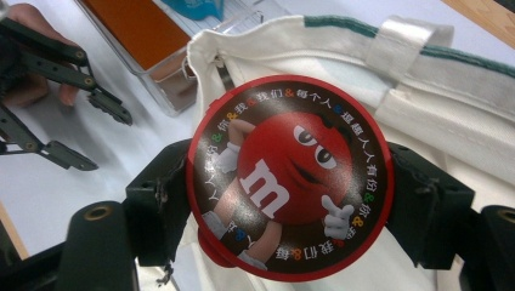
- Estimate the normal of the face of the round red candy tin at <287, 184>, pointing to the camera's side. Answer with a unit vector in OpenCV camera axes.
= [-0.03, -0.15, -0.99]
